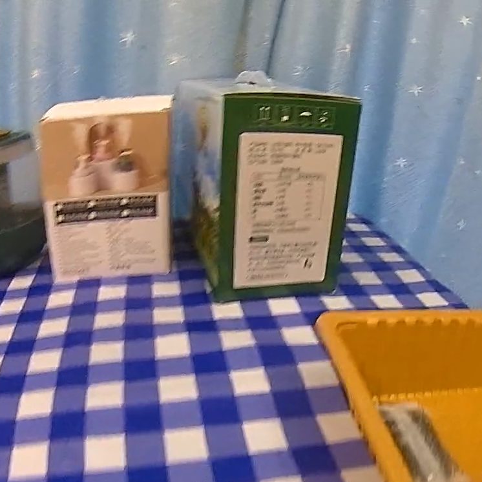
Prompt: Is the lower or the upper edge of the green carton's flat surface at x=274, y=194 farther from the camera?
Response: The lower edge.

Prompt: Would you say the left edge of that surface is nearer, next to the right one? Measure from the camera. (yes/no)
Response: Yes.

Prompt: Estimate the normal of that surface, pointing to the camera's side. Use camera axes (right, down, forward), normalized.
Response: x=0.23, y=0.37, z=-0.90

